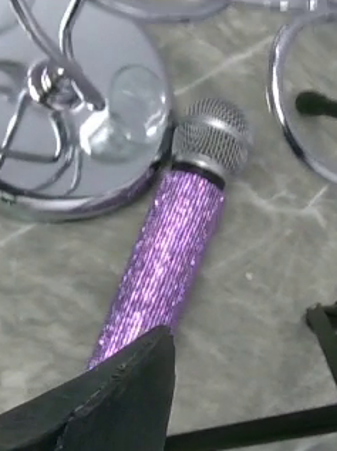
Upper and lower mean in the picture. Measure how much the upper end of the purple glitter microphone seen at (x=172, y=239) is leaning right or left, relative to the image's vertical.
Right by 23°

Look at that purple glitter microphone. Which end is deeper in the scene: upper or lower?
The upper end

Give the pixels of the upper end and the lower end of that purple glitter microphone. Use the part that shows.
(x=231, y=104) and (x=113, y=376)

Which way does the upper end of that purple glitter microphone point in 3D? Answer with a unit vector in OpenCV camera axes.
x=0.39, y=-0.89, z=0.23

